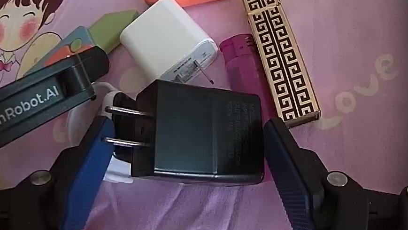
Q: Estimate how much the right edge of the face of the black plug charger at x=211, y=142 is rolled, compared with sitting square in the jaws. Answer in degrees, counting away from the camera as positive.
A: 20
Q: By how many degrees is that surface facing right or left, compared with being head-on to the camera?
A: right by 26°
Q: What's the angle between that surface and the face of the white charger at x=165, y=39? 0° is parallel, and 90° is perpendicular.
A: 38°
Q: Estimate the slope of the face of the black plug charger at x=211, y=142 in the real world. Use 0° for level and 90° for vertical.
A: 41°
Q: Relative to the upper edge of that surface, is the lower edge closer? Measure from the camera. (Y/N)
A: Y
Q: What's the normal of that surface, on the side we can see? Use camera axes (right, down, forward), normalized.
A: (0.40, -0.27, -0.88)
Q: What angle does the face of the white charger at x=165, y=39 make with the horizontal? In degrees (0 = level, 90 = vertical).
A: 5°
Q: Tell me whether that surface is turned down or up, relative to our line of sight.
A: up
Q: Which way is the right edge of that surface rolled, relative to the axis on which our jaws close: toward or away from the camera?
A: toward
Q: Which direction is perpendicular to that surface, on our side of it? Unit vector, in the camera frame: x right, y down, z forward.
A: (-0.24, -0.21, -0.95)
